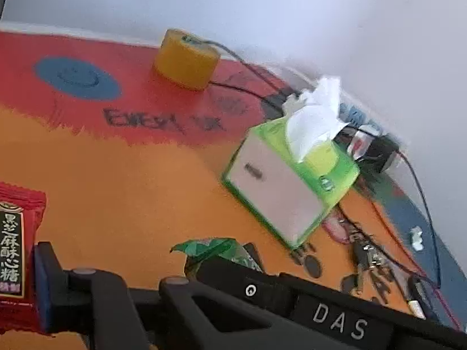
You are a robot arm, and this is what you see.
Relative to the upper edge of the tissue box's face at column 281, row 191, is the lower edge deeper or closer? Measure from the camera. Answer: deeper
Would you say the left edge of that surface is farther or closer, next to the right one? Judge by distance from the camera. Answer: farther
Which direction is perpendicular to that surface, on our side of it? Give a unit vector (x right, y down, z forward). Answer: x=-0.47, y=0.22, z=-0.85
